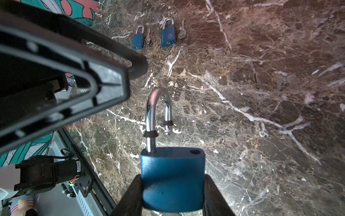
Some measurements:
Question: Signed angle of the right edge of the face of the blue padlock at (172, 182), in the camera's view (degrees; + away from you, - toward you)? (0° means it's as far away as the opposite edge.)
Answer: -1

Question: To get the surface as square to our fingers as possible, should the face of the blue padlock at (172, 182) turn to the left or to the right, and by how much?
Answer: turn it right by 2°

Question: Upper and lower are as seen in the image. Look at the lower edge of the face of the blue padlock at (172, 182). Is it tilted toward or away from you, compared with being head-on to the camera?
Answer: away

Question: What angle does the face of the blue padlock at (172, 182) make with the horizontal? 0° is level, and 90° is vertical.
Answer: 32°

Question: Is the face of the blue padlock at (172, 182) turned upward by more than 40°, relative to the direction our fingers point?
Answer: no

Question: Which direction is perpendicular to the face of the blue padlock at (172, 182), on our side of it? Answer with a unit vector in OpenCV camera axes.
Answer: x=-0.01, y=0.10, z=-1.00

